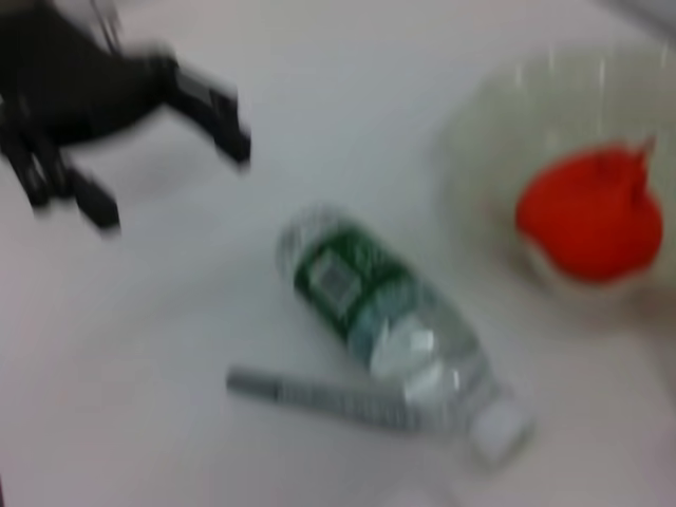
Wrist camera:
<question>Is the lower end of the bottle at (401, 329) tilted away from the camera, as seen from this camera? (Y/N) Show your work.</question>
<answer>Ends: lower (514, 452); upper (297, 216)
Axis, upper to lower (right, down, forward): [0.61, 0.66, -0.43]
Result: N</answer>
